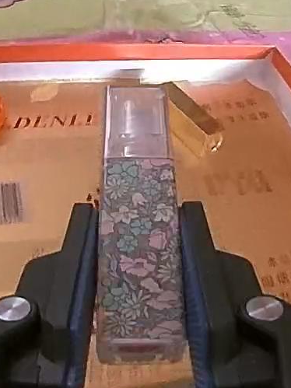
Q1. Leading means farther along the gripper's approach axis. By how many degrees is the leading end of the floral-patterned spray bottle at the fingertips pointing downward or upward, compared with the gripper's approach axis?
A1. 28 deg up

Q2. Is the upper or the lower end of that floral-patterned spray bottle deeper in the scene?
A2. Upper

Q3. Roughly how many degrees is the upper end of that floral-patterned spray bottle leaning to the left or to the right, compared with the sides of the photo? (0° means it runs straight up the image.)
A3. 3 deg left

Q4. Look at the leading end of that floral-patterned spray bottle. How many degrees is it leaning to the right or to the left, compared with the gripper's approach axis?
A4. 2 deg left

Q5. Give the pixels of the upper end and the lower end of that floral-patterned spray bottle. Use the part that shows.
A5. (132, 85) and (144, 365)

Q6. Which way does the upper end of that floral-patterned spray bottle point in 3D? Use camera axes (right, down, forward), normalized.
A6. (-0.05, -0.82, 0.57)

